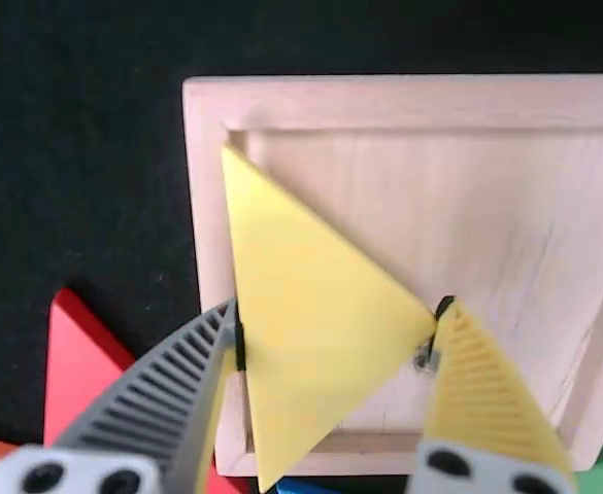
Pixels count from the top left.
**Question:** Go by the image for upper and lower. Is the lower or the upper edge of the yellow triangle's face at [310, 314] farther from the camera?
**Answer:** lower

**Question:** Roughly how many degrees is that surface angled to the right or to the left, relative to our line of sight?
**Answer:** right by 2 degrees

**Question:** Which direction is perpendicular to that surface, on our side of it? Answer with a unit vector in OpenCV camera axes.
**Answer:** (0.01, 0.39, -0.92)

